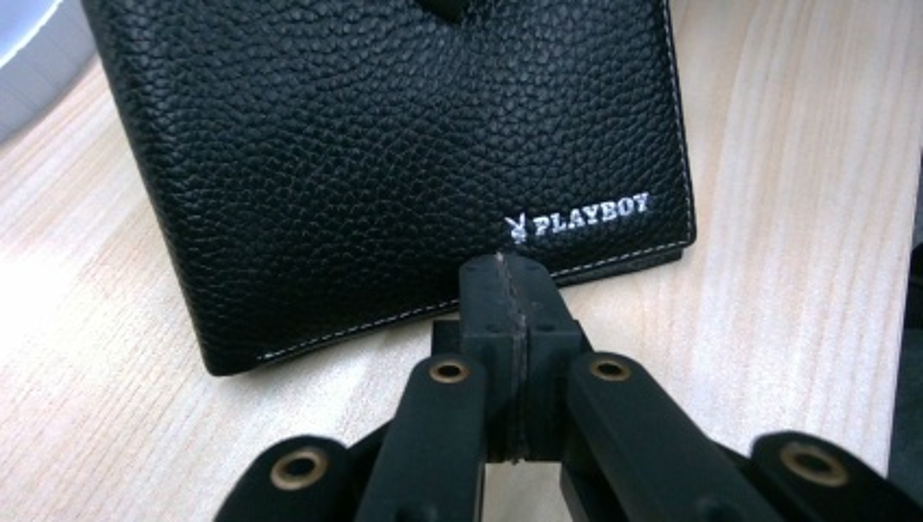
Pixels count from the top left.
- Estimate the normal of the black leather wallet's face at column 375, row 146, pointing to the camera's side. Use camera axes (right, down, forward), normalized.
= x=0.17, y=0.17, z=-0.97
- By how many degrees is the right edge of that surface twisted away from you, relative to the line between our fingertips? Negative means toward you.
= 10
